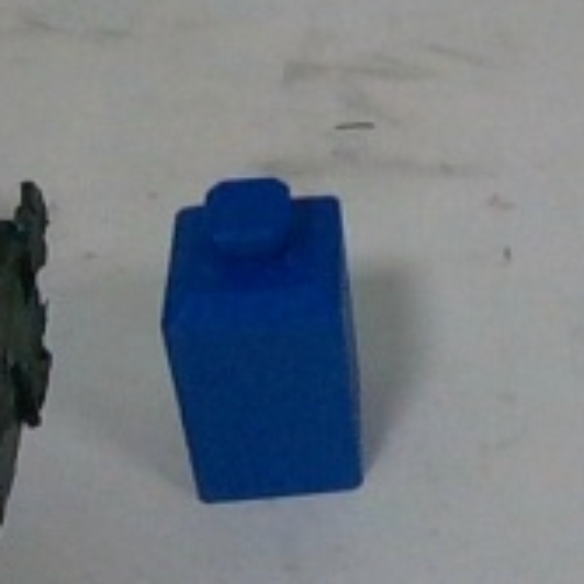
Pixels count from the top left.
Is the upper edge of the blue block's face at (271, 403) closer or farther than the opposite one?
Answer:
Closer
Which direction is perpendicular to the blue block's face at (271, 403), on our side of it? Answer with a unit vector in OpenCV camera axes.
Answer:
[0.00, 0.72, -0.69]
